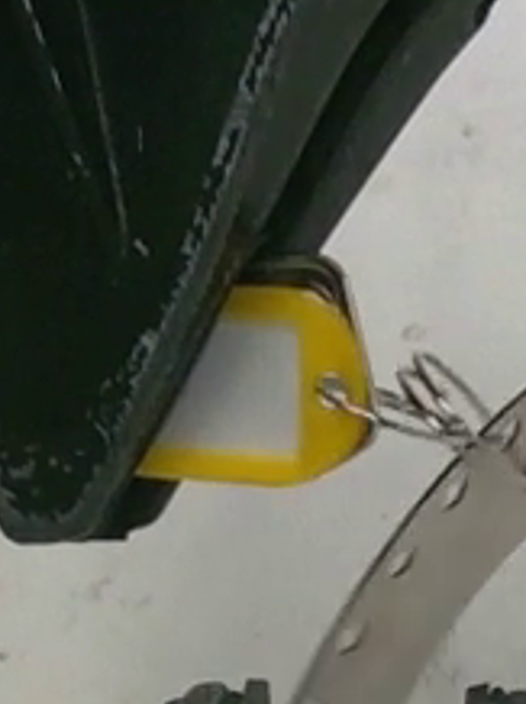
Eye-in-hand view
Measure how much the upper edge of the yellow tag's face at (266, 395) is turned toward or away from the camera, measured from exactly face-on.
6 degrees toward
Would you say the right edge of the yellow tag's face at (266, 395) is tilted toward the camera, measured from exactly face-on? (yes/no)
Yes
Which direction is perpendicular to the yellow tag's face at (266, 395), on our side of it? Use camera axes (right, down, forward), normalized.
[-0.36, 0.06, -0.93]
